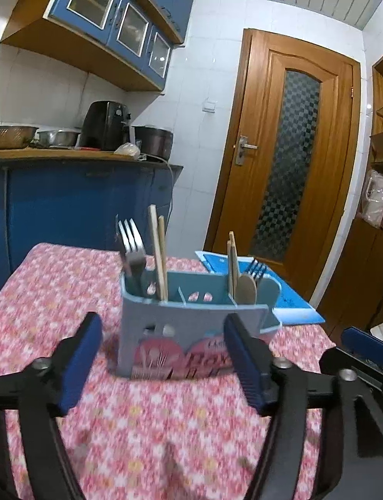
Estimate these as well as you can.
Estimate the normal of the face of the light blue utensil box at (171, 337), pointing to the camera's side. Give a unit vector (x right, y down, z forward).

x=0.16, y=0.38, z=-0.91

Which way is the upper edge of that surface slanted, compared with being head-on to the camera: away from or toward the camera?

toward

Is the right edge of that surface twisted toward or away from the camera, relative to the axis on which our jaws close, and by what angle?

3 deg away

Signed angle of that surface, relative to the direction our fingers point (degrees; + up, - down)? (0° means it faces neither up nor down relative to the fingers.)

-8

